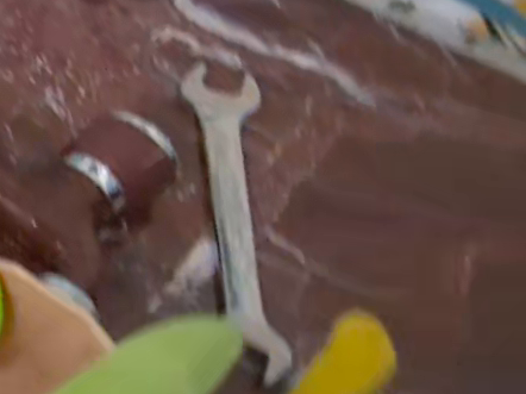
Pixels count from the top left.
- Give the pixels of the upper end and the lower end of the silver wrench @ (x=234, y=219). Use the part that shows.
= (x=211, y=61) and (x=257, y=385)
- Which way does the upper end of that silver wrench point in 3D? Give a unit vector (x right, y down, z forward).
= (-0.09, -0.85, 0.52)
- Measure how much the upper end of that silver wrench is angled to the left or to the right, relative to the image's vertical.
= left by 8°
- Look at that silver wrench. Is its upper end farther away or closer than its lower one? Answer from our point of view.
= farther away
